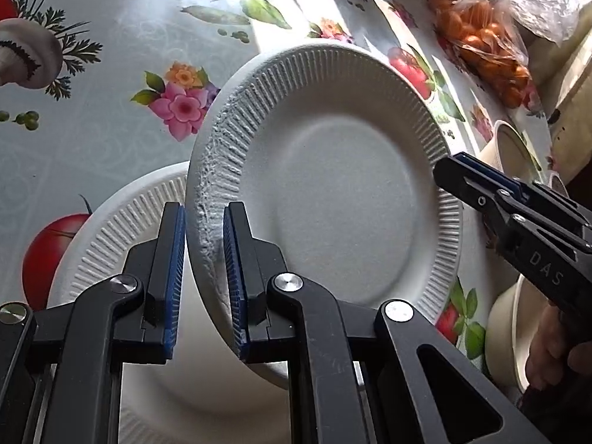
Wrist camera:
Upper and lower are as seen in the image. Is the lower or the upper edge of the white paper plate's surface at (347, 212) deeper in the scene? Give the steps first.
Normal (right, down, forward): x=0.53, y=-0.14, z=-0.84
Result: the upper edge
